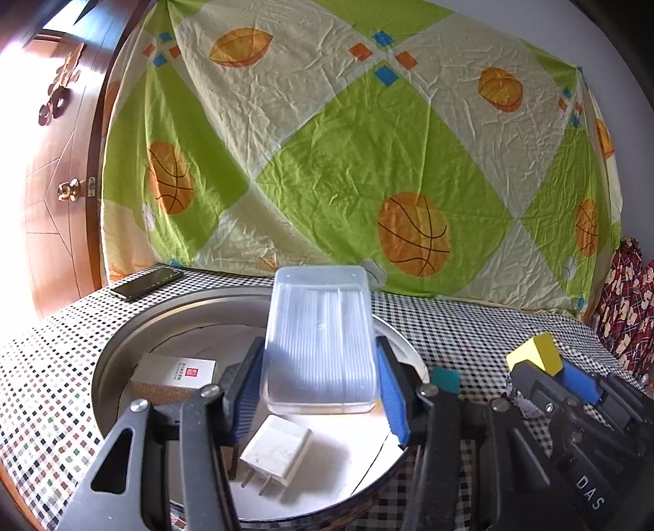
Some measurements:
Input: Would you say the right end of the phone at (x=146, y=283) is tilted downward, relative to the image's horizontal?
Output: Nope
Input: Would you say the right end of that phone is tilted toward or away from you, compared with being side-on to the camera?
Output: Away
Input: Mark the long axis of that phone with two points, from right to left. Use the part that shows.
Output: (x=181, y=268) and (x=113, y=299)
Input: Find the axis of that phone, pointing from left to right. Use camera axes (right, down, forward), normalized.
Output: [0.27, -0.27, 0.92]
